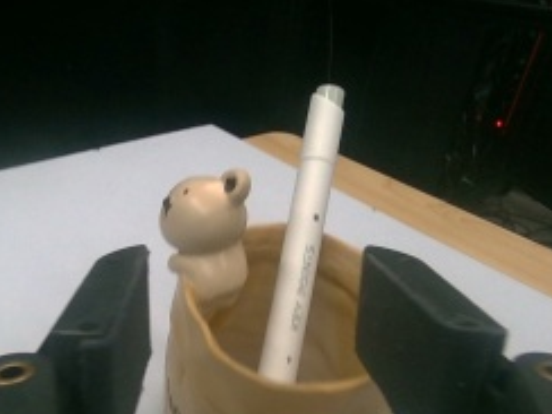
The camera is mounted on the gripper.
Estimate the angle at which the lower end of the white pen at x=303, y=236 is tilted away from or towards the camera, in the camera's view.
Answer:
15° towards
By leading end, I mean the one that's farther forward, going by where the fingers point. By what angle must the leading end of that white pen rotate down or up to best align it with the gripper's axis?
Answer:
turn it 63° down
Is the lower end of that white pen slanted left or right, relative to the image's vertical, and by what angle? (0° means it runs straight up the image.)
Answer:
10° left
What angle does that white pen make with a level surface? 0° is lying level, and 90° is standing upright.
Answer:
47°
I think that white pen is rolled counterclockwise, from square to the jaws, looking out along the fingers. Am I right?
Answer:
no
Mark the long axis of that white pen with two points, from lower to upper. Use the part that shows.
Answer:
x=276, y=382 and x=331, y=84
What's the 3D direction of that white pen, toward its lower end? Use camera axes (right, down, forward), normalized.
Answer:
x=-0.18, y=0.94, z=-0.28
